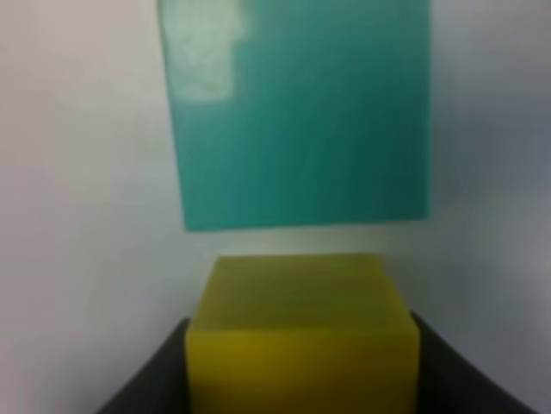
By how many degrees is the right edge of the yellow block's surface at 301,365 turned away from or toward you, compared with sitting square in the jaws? toward by 2 deg
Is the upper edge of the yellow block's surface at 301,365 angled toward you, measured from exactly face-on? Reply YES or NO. YES
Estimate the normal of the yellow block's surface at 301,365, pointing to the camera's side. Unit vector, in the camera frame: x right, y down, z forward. [-0.01, 0.14, -0.99]
